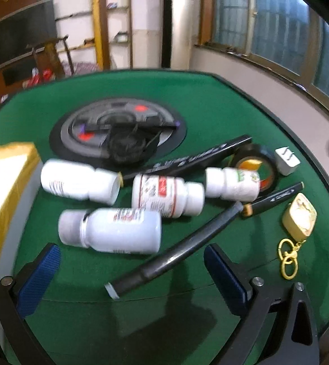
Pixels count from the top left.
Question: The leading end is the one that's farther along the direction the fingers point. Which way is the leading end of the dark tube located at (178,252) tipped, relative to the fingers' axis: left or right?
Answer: Right.

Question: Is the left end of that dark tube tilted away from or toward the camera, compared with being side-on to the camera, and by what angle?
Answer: 26° toward.

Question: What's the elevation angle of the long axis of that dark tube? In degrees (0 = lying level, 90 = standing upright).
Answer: 1°.

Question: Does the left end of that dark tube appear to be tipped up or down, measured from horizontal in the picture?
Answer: Down.

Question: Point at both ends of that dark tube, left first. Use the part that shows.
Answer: (108,293) and (241,203)

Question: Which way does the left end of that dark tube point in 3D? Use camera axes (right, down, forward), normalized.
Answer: x=-0.79, y=0.38, z=-0.48

